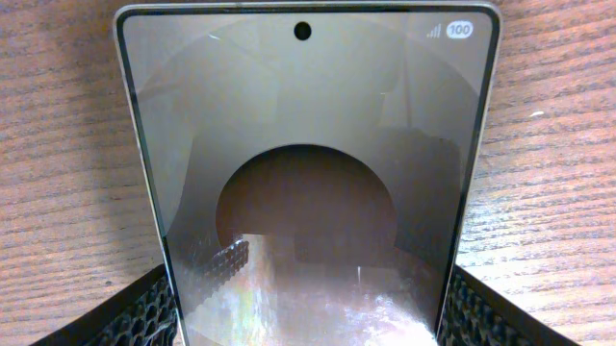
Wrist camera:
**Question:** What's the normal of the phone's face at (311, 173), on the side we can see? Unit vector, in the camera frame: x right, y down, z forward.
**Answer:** [-0.01, 0.38, -0.92]

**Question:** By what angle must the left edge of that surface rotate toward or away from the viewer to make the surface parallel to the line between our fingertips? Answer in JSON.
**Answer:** {"turn": "none", "degrees": 0}

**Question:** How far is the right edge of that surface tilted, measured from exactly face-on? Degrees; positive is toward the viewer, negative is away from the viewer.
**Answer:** 0

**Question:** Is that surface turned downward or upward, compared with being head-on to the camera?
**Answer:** down

